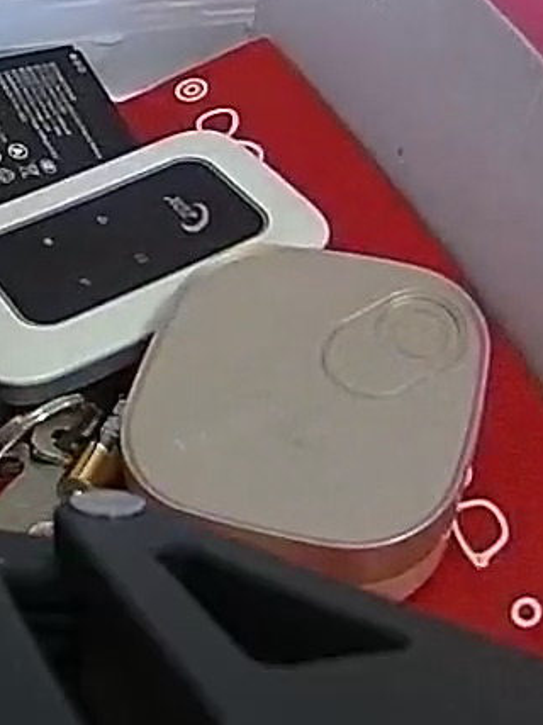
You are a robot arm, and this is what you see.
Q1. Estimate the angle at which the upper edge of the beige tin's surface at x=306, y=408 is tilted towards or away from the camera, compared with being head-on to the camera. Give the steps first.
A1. Normal (right, down, forward): (0.01, -0.62, -0.78)
Result: away by 36 degrees

